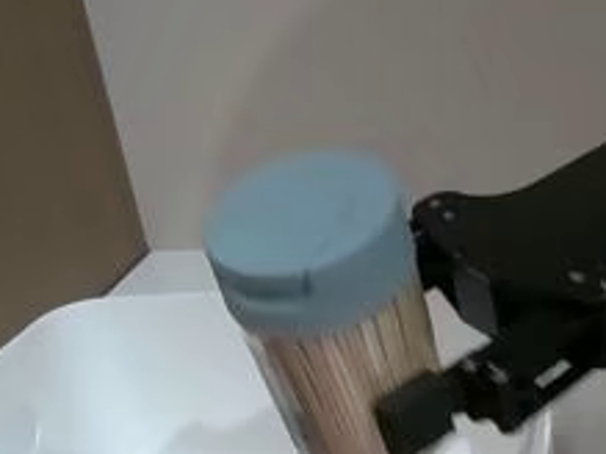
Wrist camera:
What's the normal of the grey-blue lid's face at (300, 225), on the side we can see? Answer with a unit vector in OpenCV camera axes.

x=-0.27, y=-0.71, z=-0.65

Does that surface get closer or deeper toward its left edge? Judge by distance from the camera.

deeper

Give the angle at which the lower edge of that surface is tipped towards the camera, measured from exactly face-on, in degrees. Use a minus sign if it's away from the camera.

48

